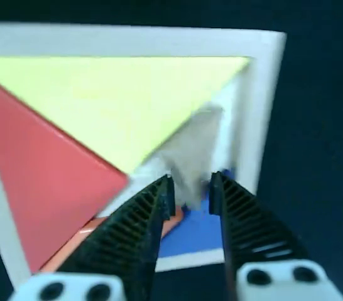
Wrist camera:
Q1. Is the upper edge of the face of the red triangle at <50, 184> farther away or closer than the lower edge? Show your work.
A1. Normal (right, down, forward): (0.18, 0.44, -0.88)
Result: Closer

